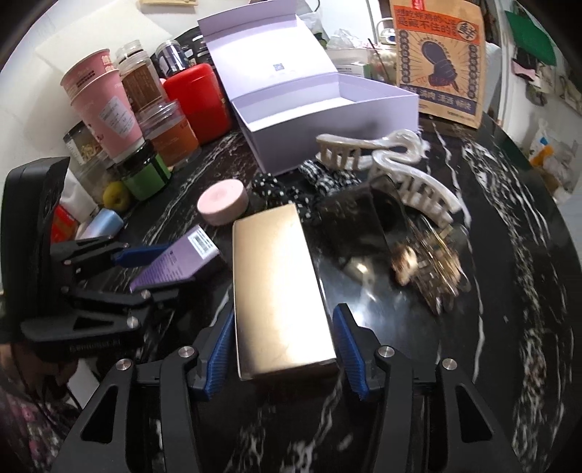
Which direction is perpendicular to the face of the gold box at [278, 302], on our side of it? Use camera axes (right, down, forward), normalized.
x=-0.26, y=-0.60, z=-0.76
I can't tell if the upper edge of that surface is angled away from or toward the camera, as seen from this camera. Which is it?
away
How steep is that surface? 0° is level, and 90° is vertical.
3 deg
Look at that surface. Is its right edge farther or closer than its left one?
closer
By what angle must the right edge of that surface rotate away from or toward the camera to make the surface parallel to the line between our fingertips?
turn it 16 deg away from the camera
